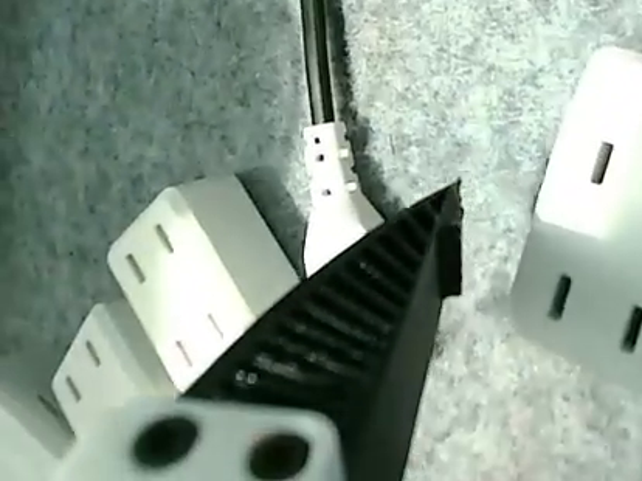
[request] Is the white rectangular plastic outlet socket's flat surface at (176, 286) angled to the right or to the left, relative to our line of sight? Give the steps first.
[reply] Normal (right, down, forward): (-0.64, 0.24, -0.73)
Result: to the left
